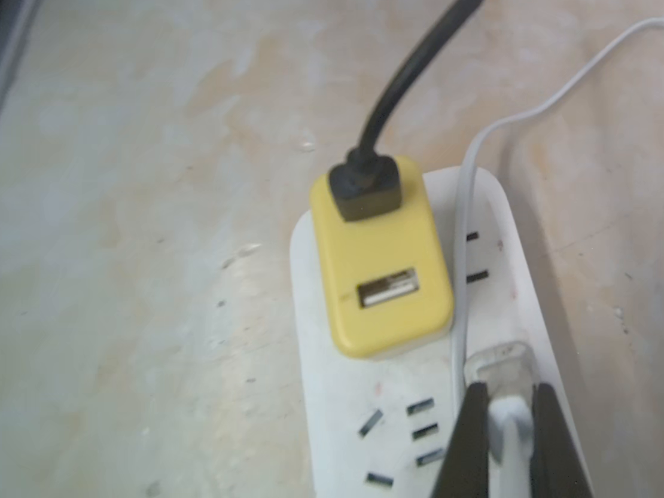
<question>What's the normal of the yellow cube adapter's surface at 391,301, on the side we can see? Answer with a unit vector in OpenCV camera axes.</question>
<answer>(-0.22, -0.16, -0.96)</answer>
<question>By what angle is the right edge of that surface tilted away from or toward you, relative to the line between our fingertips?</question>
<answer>10° away.</answer>
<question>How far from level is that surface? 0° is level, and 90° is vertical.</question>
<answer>2°.</answer>
